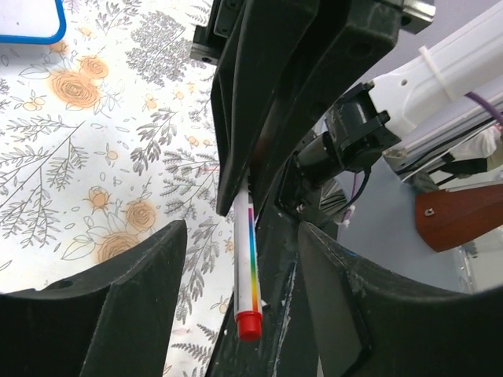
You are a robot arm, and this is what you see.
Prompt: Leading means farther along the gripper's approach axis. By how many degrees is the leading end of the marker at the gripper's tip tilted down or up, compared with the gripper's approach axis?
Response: 8° down.

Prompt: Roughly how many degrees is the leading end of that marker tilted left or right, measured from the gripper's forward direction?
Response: 2° left.

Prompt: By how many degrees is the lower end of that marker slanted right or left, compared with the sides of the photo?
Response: 2° right.

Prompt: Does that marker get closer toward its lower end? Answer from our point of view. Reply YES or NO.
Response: YES

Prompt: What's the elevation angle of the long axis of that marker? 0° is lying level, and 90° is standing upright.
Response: 13°.

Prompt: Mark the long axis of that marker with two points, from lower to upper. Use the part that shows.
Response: (x=249, y=341) and (x=242, y=174)

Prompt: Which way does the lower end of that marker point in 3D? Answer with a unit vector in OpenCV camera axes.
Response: (0.05, 0.66, -0.75)

